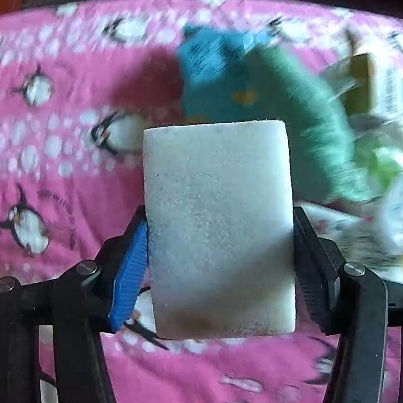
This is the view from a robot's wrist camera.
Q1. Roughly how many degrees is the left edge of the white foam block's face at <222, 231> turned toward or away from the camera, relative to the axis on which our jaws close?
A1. 2 degrees away

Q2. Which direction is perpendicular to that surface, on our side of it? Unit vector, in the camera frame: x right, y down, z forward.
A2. [-0.08, -0.01, -1.00]

